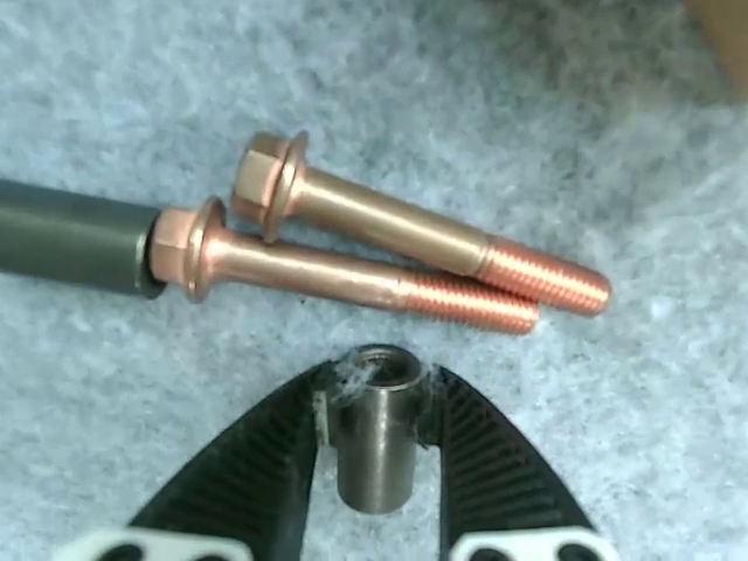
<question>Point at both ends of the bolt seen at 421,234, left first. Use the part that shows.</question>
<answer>238,168 and 608,301</answer>
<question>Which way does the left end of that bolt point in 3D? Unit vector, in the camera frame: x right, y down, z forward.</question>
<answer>x=-0.93, y=-0.31, z=-0.20</answer>
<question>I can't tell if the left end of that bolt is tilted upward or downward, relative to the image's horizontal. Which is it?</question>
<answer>Up</answer>
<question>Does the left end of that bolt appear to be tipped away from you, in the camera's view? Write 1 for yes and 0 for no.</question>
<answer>0</answer>
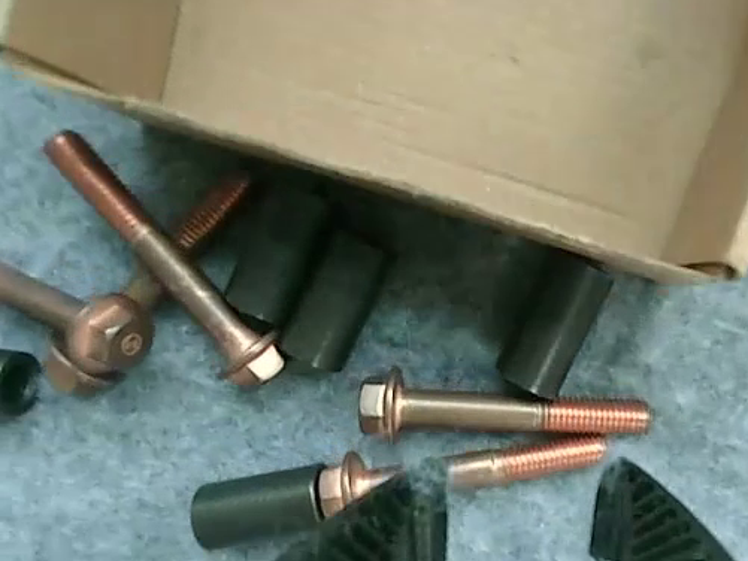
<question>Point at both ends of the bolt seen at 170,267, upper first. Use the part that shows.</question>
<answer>54,136 and 271,379</answer>
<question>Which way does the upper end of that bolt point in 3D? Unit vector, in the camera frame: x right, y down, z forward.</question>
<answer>x=-0.64, y=-0.77, z=0.05</answer>
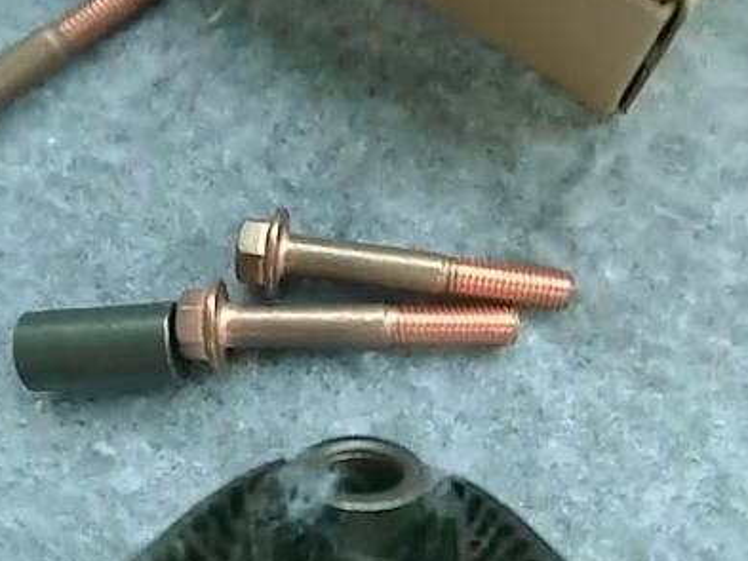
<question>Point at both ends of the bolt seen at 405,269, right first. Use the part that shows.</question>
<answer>573,293 and 237,245</answer>
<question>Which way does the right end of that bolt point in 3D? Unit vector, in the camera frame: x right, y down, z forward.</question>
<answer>x=0.99, y=0.14, z=-0.01</answer>
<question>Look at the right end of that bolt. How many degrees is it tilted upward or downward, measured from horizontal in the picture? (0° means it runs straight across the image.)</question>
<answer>Down by 8°</answer>
